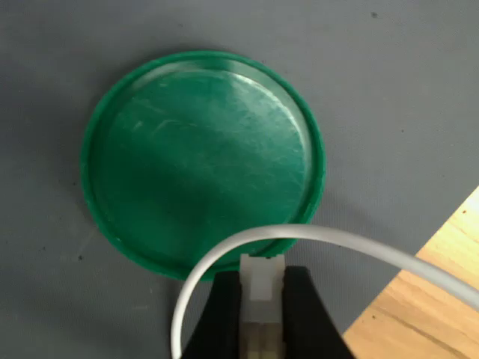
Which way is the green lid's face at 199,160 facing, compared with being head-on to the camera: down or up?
down
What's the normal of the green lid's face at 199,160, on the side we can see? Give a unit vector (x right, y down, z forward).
[0.05, 0.35, -0.93]
